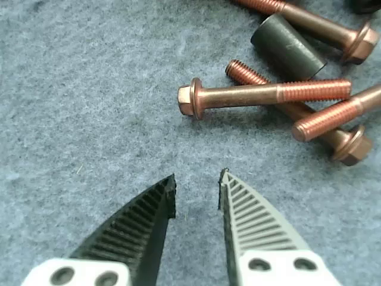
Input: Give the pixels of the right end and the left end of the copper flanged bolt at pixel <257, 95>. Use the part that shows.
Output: <350, 89> and <178, 100>
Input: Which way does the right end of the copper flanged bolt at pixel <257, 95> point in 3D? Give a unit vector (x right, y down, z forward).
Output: (0.97, -0.03, -0.22)
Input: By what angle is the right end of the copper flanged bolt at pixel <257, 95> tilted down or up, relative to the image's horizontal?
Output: up by 4°
